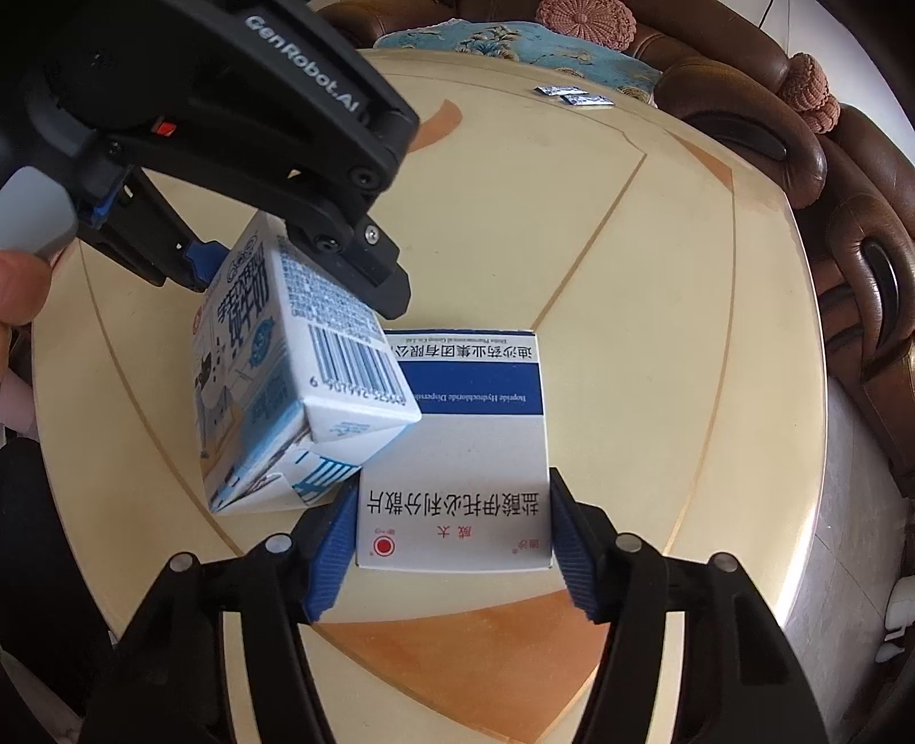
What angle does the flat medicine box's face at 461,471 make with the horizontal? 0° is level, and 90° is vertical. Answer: 1°
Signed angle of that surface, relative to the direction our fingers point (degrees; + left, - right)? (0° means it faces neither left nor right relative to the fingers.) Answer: 1
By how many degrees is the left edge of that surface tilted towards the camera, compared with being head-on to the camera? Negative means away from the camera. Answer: 1
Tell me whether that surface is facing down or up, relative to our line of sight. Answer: Up
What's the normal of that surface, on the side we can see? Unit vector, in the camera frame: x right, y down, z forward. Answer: x=0.00, y=-0.45, z=-0.89
